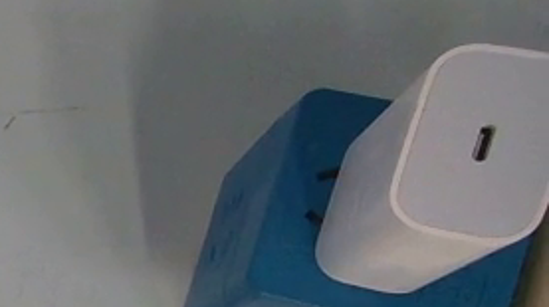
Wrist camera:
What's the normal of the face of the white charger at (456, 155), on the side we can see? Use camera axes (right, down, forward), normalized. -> (0.32, -0.31, -0.90)
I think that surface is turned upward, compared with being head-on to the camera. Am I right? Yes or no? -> yes
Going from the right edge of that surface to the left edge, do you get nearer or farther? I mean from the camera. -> nearer
